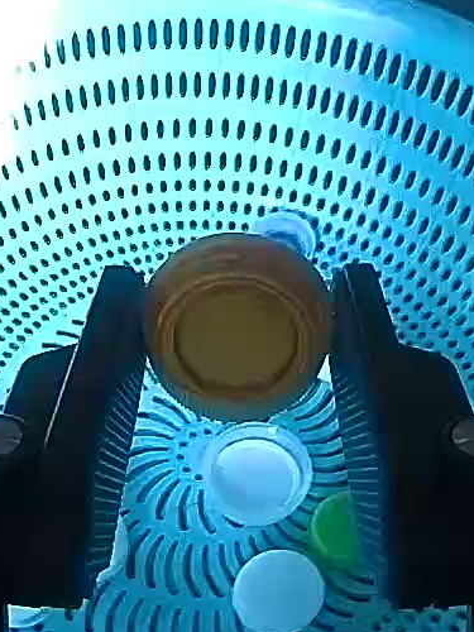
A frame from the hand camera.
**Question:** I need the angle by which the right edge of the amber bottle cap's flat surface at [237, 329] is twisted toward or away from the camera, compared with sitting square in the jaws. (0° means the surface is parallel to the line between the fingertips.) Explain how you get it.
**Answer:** Normal (right, down, forward): [0.01, 0.08, -1.00]
Line between the fingertips: [1.00, 0.00, 0.03]
Result: toward by 1 degree

